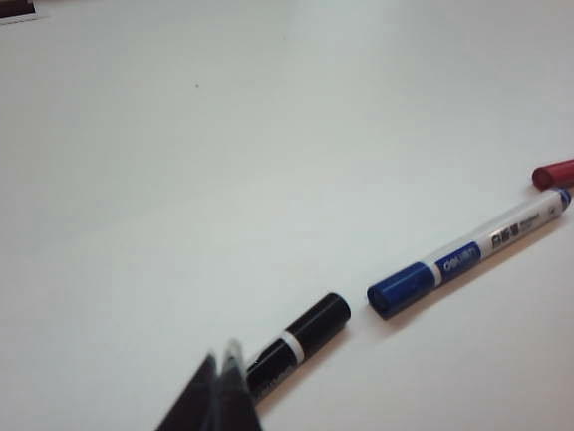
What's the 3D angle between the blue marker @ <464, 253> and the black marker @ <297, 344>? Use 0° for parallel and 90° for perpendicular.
13°
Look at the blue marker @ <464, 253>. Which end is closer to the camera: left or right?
left
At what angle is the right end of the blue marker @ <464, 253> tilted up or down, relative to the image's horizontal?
30° up
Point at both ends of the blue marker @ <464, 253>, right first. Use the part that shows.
<568, 192> and <372, 307>
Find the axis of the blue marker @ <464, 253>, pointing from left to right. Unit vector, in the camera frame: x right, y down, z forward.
(0.83, -0.37, 0.42)
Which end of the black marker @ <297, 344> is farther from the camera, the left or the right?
right
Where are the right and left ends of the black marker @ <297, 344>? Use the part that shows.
<344, 301> and <247, 391>
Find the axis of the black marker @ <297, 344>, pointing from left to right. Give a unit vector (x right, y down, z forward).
(0.69, -0.48, 0.55)
